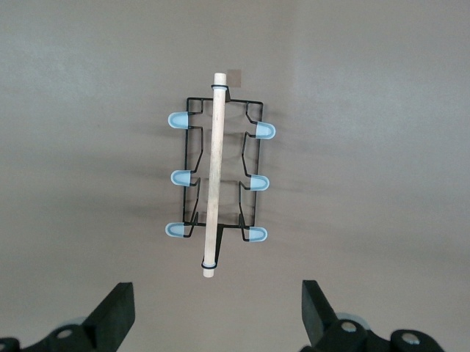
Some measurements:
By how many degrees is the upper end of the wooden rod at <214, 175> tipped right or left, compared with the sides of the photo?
right by 4°
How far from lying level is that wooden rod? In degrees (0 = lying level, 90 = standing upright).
0°
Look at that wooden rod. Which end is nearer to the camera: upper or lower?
the upper end
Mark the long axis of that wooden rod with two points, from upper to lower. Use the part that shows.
<221, 72> and <208, 277>
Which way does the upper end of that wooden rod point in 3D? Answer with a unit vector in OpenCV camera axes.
x=0.08, y=-0.98, z=-0.17
